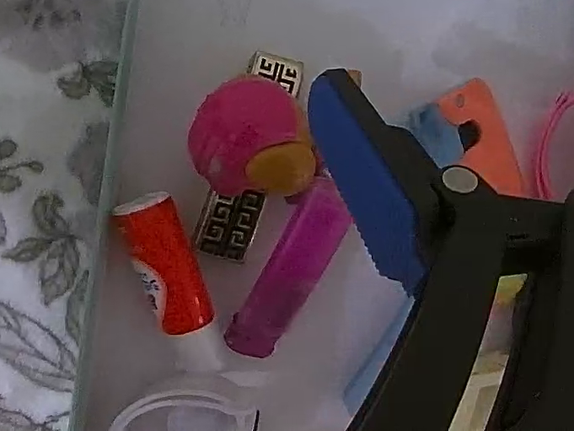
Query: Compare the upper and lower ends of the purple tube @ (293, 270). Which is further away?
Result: the lower end
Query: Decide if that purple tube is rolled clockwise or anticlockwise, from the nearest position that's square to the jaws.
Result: clockwise
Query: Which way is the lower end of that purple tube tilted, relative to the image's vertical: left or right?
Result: left
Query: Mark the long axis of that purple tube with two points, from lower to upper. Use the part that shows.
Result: (242, 355) and (337, 180)
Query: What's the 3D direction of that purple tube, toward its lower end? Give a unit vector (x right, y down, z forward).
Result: (-0.35, 0.83, 0.43)
